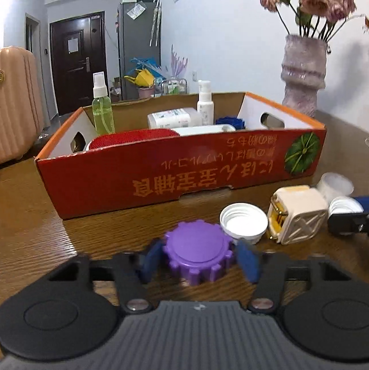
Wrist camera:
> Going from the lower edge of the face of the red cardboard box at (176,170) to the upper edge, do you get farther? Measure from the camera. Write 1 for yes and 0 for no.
0
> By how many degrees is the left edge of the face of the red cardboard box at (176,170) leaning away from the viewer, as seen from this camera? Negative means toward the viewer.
-15
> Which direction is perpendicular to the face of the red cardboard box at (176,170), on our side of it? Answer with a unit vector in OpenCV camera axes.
x=0.25, y=0.57, z=-0.78
